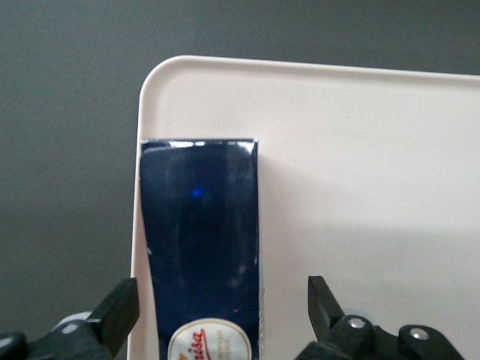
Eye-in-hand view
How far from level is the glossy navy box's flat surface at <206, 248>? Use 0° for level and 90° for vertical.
3°
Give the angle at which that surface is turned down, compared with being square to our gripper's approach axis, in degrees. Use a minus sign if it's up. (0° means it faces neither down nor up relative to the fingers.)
-5
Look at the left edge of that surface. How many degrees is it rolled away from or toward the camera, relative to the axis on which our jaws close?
toward by 1°
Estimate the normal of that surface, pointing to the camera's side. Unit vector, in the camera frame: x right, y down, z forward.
(0.02, 0.06, -1.00)
